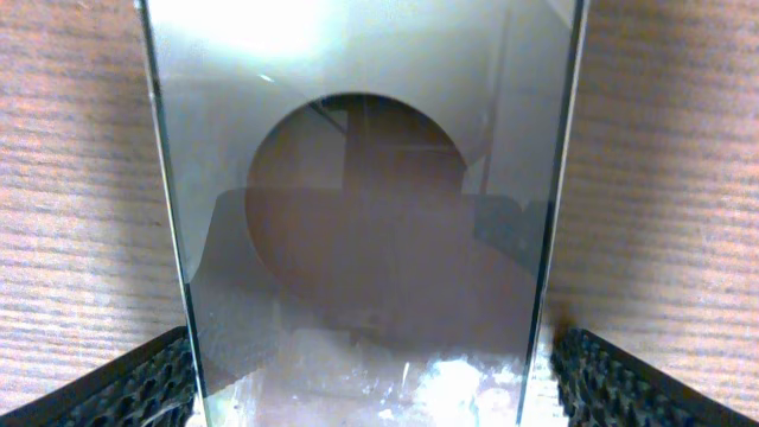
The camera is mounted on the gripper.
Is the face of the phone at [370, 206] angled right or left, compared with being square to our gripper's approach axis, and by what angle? 0 deg
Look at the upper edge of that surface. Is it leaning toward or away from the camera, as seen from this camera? toward the camera
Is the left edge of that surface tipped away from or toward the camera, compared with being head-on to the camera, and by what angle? 1 deg away from the camera
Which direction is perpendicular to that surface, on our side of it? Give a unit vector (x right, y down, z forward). (0.00, 0.27, -0.96)
